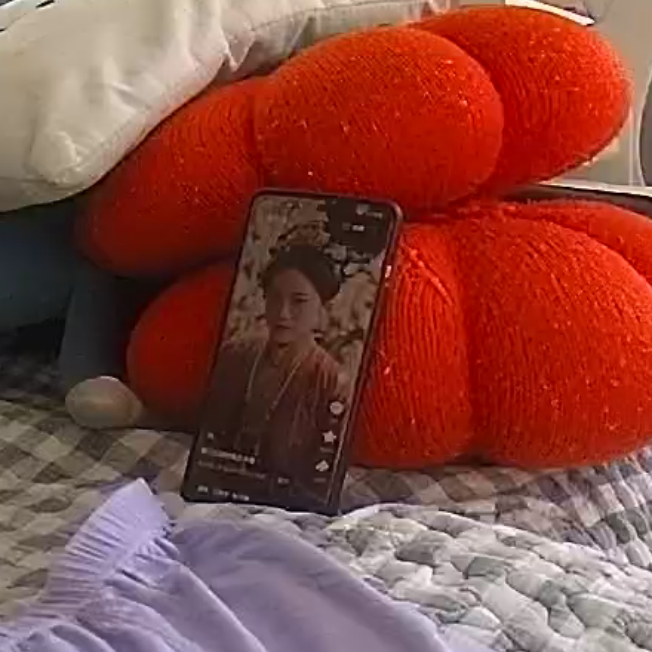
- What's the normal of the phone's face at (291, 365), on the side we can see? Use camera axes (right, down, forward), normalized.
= (-0.34, -0.29, -0.90)
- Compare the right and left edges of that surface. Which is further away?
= the left edge
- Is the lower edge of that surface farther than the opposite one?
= no
